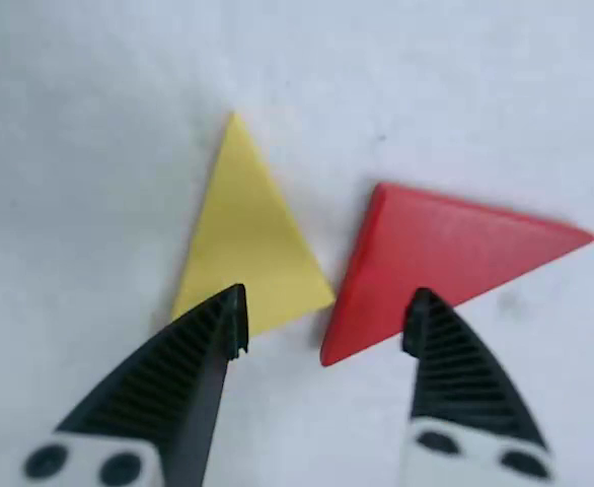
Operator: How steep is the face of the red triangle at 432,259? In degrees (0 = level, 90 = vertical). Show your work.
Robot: Normal (right, down, forward): [0.03, 0.38, -0.92]
Up: [0.02, 0.38, -0.92]
Result: 1 degree
